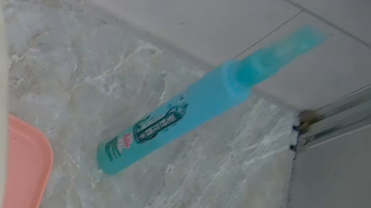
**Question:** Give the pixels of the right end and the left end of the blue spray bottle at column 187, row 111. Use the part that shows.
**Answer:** column 318, row 28 and column 99, row 166

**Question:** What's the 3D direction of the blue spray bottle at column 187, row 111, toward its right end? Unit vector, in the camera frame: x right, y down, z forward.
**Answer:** (0.72, -0.49, -0.50)

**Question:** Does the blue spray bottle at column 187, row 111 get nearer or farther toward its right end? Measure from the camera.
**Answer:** Nearer.

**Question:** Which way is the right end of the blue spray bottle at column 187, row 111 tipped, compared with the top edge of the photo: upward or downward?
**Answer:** Up.

